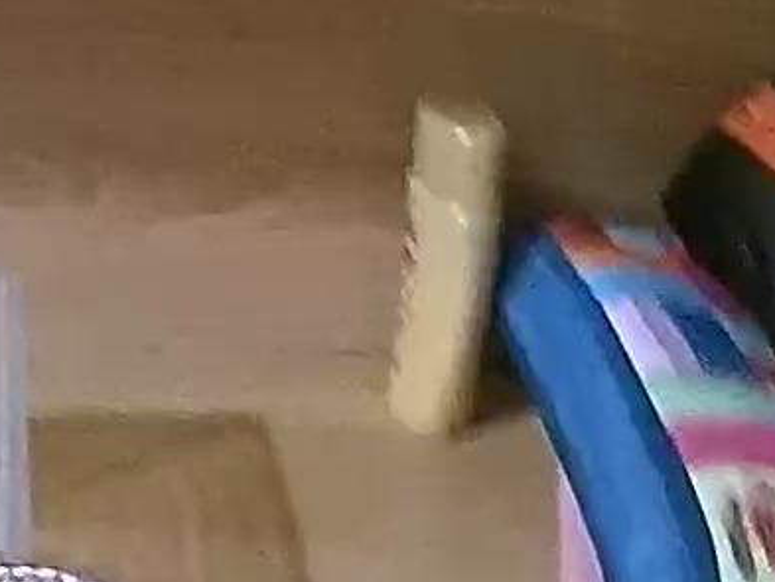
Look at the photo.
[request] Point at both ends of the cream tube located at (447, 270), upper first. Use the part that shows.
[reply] (459, 107) and (428, 434)
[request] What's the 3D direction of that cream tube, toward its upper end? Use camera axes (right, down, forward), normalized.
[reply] x=0.09, y=-0.90, z=-0.43
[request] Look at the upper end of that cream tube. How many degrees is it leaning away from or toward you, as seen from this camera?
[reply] 25 deg toward me.
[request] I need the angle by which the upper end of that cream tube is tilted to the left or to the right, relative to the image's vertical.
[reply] 5 deg to the right.
